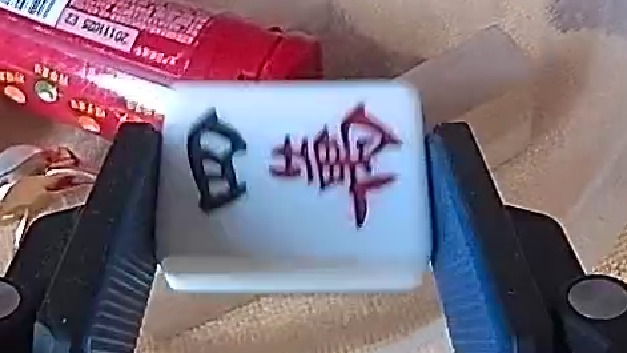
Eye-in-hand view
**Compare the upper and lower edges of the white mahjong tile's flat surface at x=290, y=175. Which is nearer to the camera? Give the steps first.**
Normal (right, down, forward): (0.00, -0.25, -0.97)
Result: Lower

